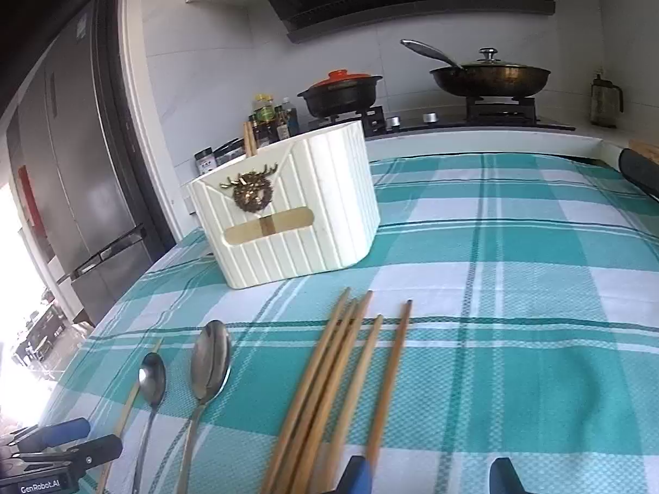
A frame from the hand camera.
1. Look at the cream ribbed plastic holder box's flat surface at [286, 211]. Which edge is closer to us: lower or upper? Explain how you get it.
Normal (right, down, forward): [-0.23, 0.45, -0.86]
Result: upper
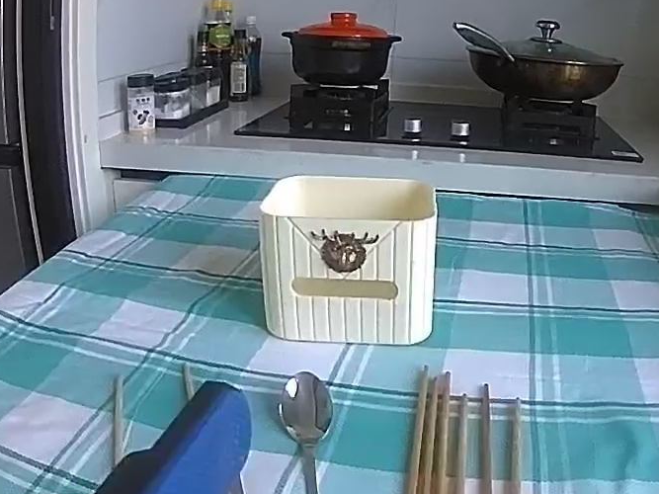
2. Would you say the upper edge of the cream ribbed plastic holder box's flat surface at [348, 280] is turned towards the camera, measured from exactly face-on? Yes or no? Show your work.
Normal (right, down, forward): [-0.13, 0.40, -0.91]
Result: yes
